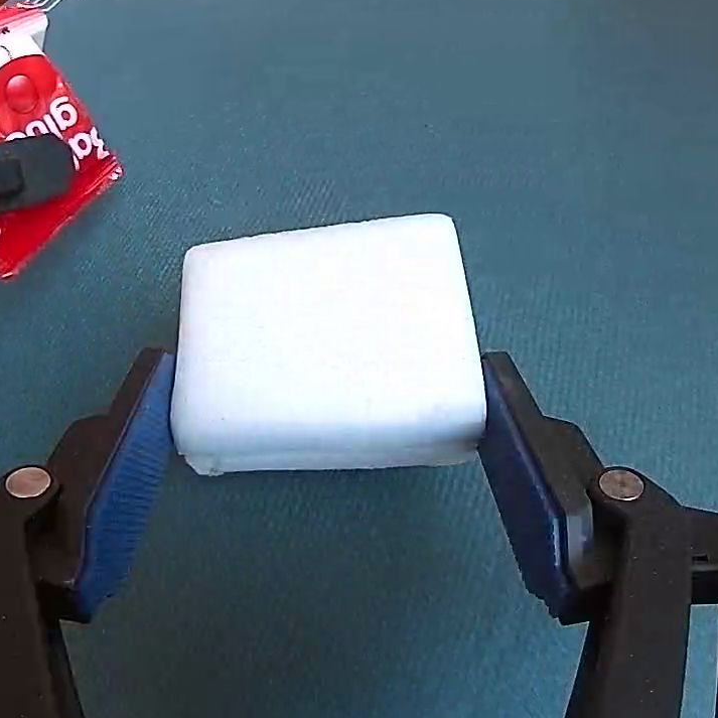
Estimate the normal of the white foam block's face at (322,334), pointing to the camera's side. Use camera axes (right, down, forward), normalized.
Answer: [-0.08, -0.37, -0.93]
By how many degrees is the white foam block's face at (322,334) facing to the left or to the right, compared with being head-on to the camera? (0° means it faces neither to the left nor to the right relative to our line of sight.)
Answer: 8° to the left
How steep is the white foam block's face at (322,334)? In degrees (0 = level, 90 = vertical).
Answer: 9°
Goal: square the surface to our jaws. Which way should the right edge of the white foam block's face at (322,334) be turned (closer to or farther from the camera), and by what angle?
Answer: turn it 8° farther from the camera
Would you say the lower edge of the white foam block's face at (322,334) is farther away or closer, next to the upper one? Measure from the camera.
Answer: closer
